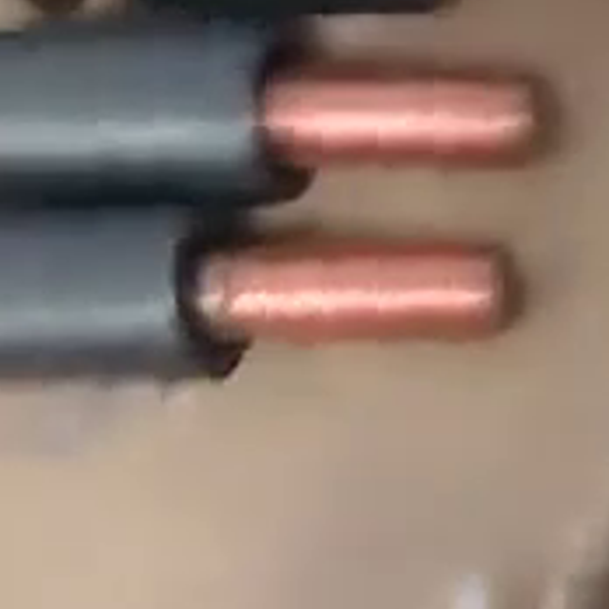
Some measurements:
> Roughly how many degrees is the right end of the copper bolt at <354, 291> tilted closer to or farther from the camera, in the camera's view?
Closer by 19°
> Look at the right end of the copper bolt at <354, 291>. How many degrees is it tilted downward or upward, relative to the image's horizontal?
Up by 1°
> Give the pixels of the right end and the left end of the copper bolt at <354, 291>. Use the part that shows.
<515, 288> and <189, 295>
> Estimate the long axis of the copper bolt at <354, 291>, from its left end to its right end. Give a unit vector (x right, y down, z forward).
(0.93, -0.03, -0.35)
